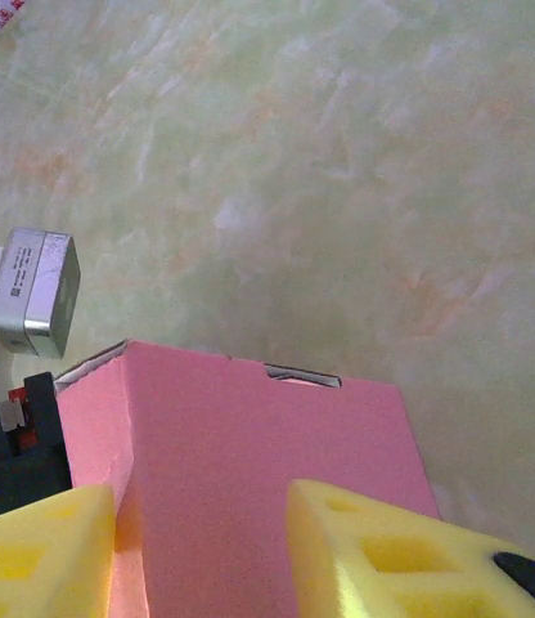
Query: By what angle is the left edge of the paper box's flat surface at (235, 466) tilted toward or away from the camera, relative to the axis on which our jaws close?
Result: 42° toward.
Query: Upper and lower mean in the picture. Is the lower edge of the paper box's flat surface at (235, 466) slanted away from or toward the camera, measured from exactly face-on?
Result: Toward.
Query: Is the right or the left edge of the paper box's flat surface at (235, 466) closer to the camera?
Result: Left.
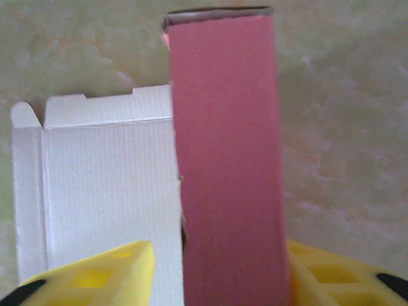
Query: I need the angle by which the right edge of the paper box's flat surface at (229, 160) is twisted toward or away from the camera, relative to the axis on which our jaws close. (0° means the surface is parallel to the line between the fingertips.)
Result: 1° away.
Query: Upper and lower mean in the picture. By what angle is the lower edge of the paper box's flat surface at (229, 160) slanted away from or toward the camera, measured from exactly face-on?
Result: 0°.
